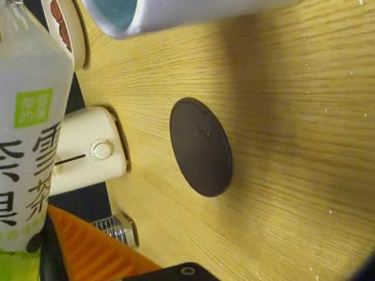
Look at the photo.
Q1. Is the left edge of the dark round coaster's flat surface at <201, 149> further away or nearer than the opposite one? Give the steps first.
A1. Normal (right, down, forward): [-0.83, 0.29, -0.47]
Result: Further away.

